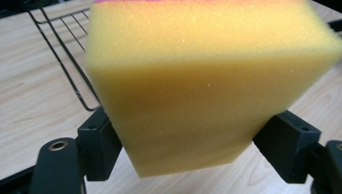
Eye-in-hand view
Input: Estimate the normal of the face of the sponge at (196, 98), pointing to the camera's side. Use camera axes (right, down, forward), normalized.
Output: (0.14, 0.80, -0.58)
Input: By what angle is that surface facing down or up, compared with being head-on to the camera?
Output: down by 56 degrees
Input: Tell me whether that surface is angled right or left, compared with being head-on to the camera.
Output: right
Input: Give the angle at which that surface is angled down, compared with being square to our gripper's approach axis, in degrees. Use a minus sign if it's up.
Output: 36
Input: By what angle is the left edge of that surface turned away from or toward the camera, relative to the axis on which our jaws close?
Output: toward by 8 degrees
